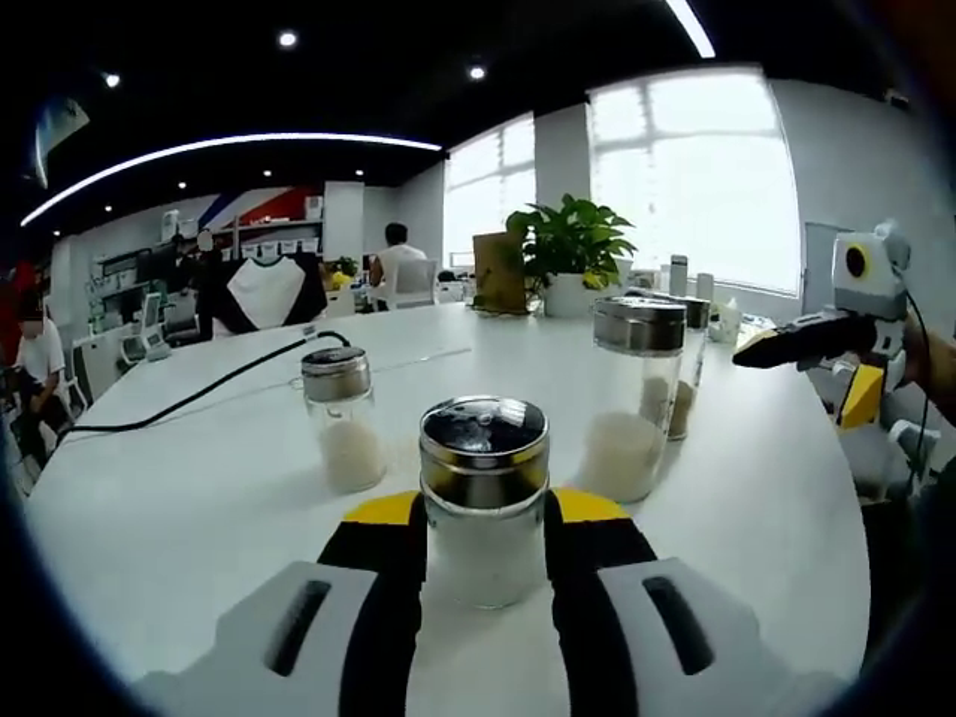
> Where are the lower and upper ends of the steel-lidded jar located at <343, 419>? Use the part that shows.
<363, 489> and <327, 348>
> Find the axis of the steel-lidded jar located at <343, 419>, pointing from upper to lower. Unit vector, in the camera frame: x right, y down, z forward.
[0.07, 0.96, 0.27]
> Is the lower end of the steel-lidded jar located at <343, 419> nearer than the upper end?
No.
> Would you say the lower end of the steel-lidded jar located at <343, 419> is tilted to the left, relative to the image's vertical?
No.
